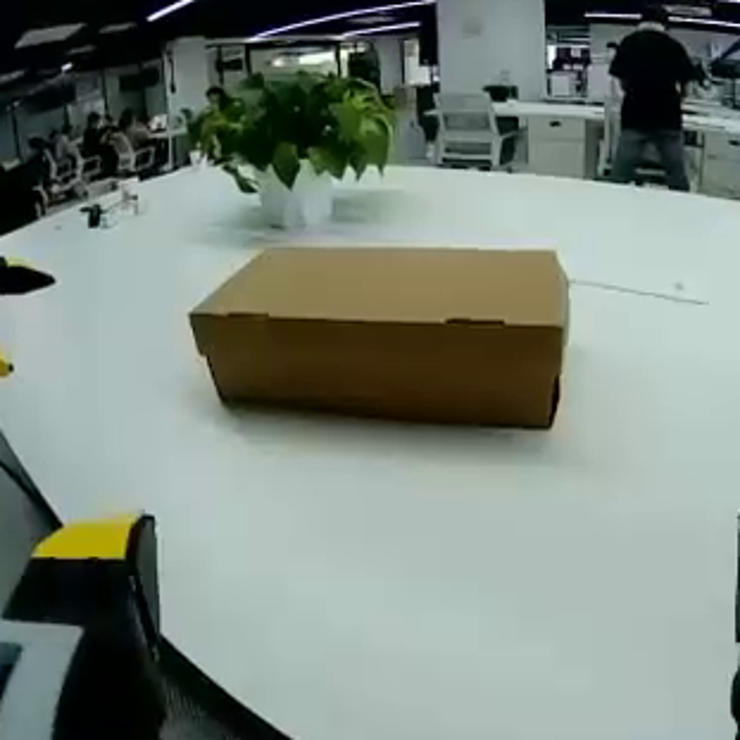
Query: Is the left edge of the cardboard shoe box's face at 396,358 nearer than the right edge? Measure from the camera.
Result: No.
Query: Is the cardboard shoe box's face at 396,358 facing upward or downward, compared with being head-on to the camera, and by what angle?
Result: 35 degrees down.
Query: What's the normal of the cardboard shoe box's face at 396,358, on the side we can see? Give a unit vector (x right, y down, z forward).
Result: (-0.28, 0.57, -0.77)
